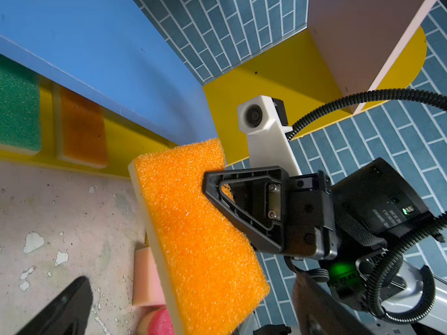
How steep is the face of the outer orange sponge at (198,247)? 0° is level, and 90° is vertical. 33 deg.
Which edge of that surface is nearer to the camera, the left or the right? The left edge.
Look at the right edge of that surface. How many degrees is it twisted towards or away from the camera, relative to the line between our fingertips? Away from the camera by 31 deg.
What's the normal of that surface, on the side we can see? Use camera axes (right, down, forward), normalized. [0.64, -0.25, -0.73]
